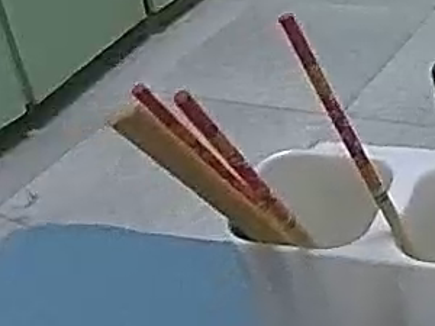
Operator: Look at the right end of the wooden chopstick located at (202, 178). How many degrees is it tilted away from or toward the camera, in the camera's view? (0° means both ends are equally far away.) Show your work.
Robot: Ends: right (284, 248); left (122, 108)
Axis, left to right (right, down, forward): (0.59, 0.53, 0.61)
Result: 38° away
